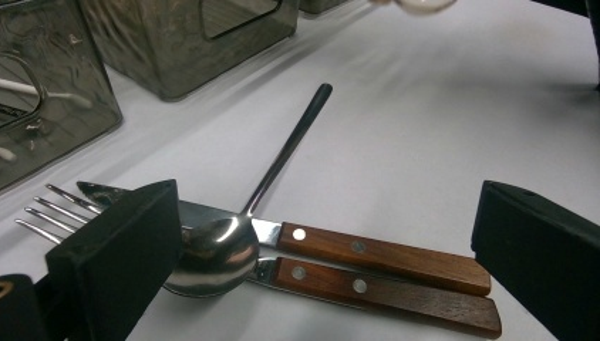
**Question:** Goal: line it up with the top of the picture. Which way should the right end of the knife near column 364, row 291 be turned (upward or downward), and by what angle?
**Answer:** Turn it 13 degrees up

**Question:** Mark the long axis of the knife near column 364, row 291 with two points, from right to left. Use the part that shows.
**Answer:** column 501, row 323 and column 251, row 265

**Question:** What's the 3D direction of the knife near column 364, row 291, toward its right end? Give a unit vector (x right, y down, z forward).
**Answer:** (0.98, 0.22, -0.03)

